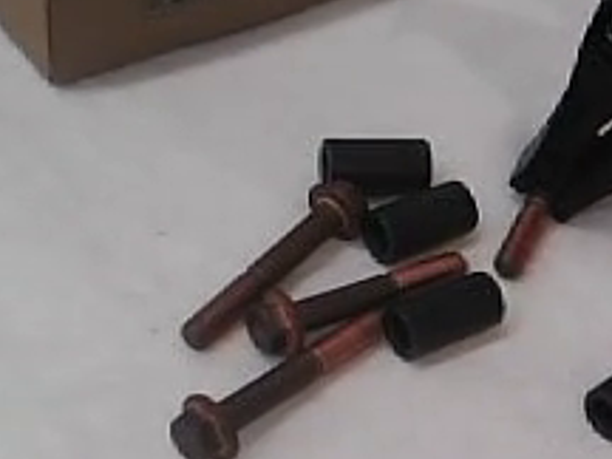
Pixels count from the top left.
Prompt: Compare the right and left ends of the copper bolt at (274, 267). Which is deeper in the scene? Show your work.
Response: Ends: right (359, 191); left (187, 343)
Axis, left to right (right, down, forward): [0.63, -0.56, 0.53]
Result: The right end.

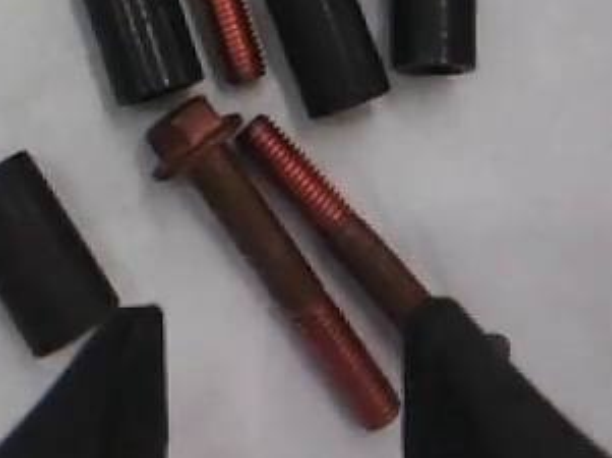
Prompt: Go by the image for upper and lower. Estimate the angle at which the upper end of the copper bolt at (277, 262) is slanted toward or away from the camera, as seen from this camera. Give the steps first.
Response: Ends: upper (173, 111); lower (389, 423)
Axis, lower to upper (right, down, forward): [-0.55, -0.80, -0.24]
Result: 15 deg toward the camera.

